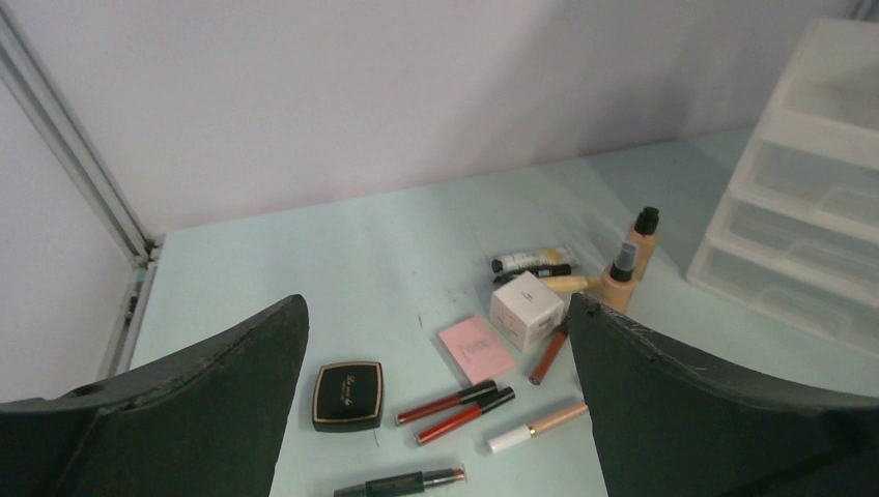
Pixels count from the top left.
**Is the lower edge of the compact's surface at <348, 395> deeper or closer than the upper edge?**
closer

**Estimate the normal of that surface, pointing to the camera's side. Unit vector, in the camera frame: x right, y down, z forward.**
[-0.01, -0.73, -0.68]

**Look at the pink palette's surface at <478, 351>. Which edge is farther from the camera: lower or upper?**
the upper edge

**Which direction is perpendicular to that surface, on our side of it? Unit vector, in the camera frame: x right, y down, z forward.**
[-0.03, -0.73, -0.69]

